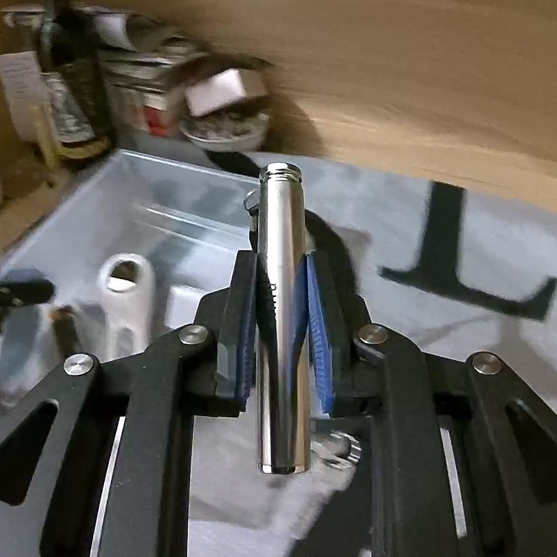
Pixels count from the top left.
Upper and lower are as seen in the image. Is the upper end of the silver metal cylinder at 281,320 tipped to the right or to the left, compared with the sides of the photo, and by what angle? 0 degrees
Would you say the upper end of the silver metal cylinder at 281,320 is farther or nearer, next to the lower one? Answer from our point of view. farther
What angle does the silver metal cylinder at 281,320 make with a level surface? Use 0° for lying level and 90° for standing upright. 19 degrees
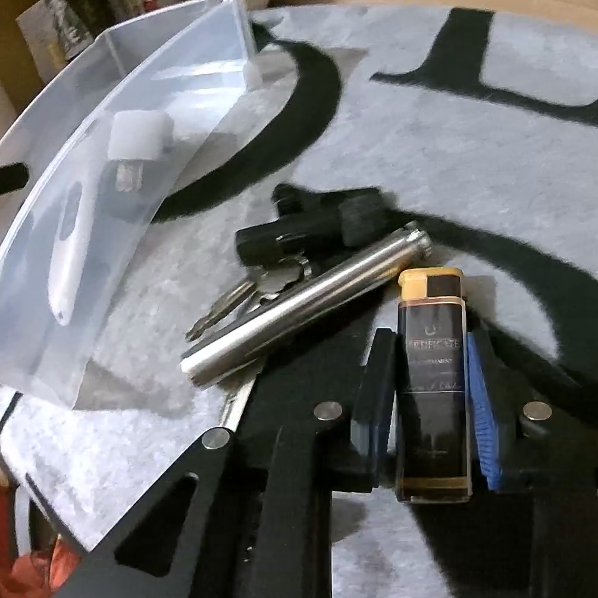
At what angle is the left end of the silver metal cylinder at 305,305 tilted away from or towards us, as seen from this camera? towards by 2 degrees
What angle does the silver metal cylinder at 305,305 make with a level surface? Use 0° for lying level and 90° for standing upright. 3 degrees
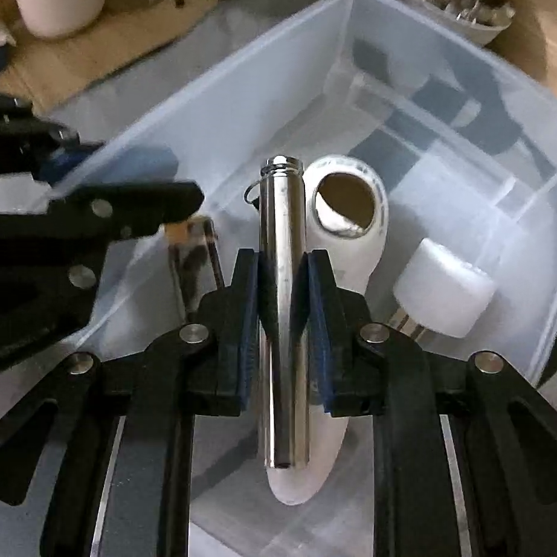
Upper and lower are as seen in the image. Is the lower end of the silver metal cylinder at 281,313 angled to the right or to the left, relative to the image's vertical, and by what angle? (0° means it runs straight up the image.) right by 1 degree
